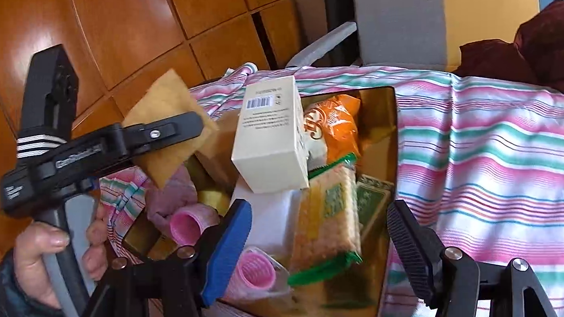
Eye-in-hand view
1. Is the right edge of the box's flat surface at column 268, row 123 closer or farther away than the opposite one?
closer
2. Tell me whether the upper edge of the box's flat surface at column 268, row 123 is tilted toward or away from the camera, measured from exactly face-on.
away from the camera
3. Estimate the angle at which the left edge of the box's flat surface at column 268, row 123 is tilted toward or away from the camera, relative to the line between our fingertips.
away from the camera by 8°
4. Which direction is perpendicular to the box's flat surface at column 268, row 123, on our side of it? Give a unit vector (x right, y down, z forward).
(-0.24, -0.58, -0.78)
